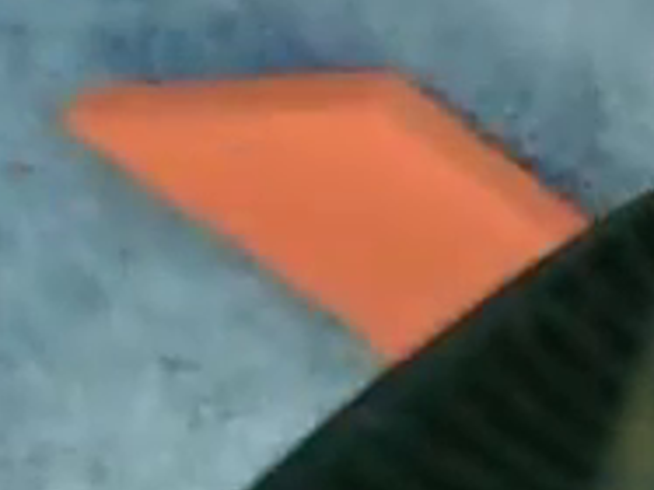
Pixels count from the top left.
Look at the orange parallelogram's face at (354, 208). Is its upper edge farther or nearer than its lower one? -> nearer
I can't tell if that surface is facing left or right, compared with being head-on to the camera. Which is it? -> left
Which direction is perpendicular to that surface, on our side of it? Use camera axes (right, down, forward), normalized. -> [-0.27, 0.53, -0.80]
